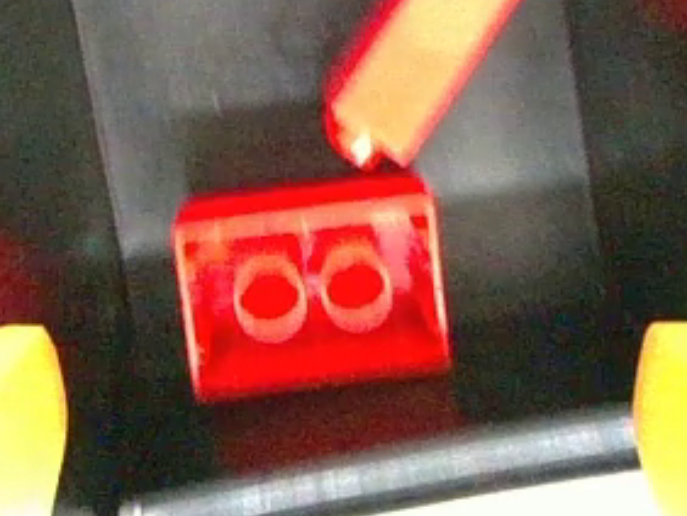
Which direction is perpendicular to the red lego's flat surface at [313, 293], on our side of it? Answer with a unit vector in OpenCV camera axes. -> [0.07, 0.28, -0.96]
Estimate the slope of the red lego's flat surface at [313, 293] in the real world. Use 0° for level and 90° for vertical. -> 3°
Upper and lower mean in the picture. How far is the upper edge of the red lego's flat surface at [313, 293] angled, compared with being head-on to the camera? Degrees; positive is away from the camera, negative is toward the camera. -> -18
